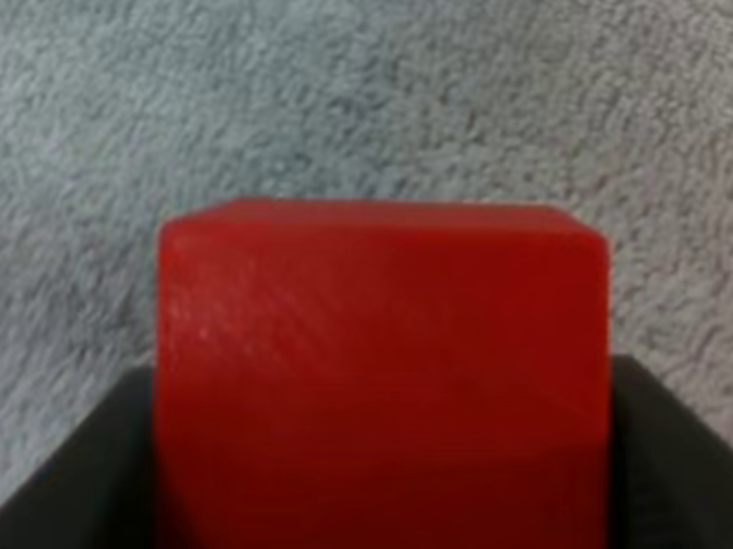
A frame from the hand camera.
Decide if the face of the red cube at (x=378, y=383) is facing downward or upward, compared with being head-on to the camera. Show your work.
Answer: Normal (right, down, forward): [0.06, 0.15, -0.99]
Result: Down
